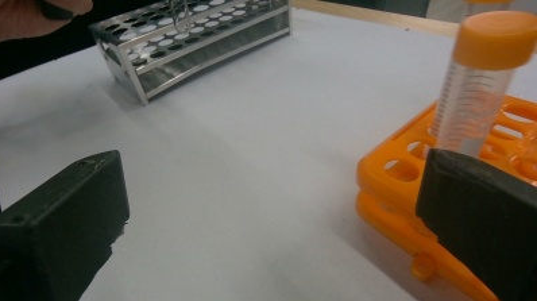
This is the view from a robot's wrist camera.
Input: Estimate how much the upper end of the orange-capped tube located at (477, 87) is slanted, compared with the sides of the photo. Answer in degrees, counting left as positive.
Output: -20
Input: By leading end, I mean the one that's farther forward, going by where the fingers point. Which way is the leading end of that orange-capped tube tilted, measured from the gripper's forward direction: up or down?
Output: down
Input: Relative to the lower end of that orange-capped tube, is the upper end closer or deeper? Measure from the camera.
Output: closer
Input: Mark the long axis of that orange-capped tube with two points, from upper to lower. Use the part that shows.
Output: (505, 11) and (455, 152)
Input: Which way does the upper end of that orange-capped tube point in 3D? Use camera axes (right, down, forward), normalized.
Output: [-0.20, -0.70, -0.69]
